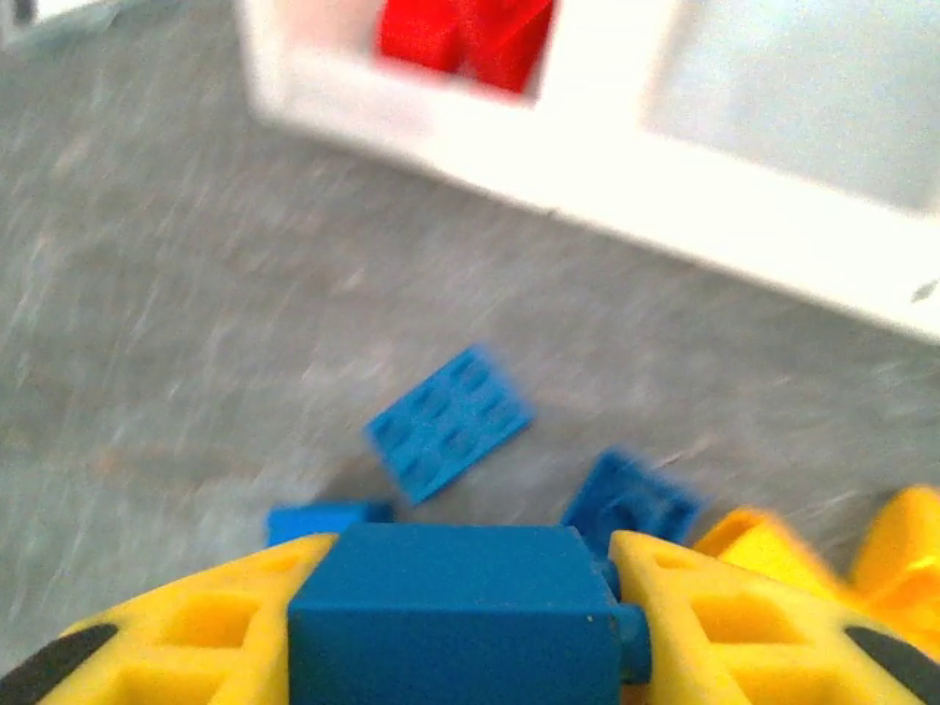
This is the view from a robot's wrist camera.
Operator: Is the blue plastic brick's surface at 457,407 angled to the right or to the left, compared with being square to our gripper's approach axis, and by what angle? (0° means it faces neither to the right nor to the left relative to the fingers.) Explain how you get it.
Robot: Normal (right, down, forward): [-0.18, -0.18, -0.97]
Fingers: [0.01, -0.45, 0.90]
Result: To the left by 12 degrees
